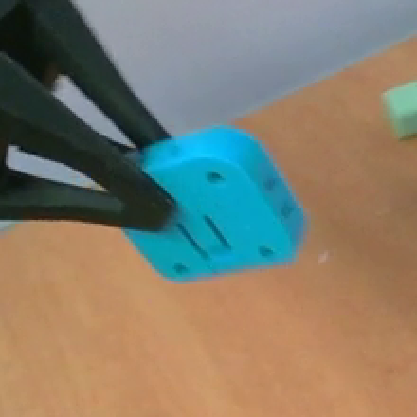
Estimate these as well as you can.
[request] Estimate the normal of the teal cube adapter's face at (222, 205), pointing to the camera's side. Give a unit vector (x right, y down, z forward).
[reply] x=-0.30, y=0.64, z=-0.71
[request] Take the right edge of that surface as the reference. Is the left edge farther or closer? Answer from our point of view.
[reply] farther
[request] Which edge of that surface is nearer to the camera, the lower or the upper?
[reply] upper
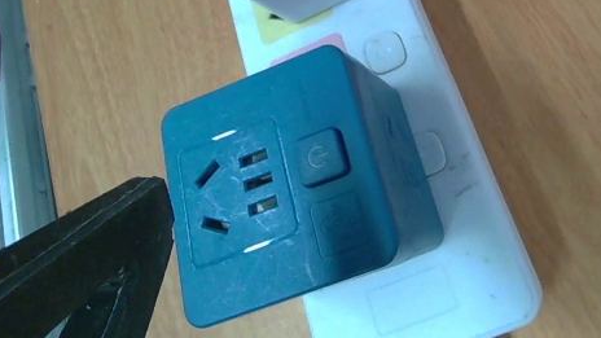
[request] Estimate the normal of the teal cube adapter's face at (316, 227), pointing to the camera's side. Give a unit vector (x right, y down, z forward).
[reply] x=-0.43, y=-0.07, z=-0.90
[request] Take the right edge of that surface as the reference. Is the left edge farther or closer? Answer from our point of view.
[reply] farther
